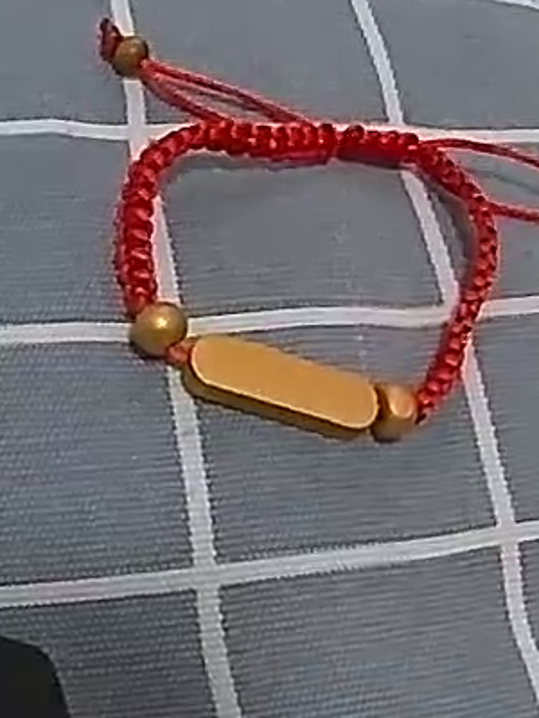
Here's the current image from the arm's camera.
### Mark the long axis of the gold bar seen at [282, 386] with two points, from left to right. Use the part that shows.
[185, 357] and [379, 416]

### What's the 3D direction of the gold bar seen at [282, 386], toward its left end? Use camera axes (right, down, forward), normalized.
[-0.93, -0.28, -0.24]

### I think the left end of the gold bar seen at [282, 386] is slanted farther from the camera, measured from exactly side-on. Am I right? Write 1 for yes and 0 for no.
0

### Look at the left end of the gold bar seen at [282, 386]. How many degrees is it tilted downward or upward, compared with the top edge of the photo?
17° up.

